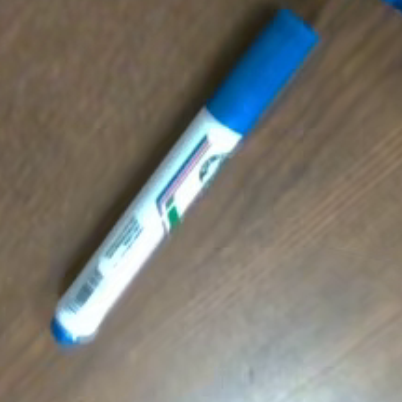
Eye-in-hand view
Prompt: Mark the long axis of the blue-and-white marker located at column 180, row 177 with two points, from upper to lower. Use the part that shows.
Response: column 300, row 19 and column 58, row 341

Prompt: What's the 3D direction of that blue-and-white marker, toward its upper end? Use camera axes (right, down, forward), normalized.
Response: (0.57, -0.74, -0.36)

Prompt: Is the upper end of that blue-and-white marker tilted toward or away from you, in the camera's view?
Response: Toward

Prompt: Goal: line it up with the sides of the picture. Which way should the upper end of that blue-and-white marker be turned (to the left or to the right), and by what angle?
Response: Turn it 37° left

